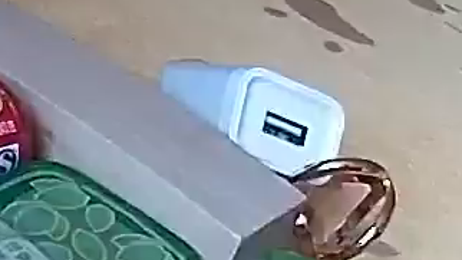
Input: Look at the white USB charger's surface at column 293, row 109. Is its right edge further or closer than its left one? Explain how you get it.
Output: Normal (right, down, forward): (0.51, 0.00, -0.86)
Result: further
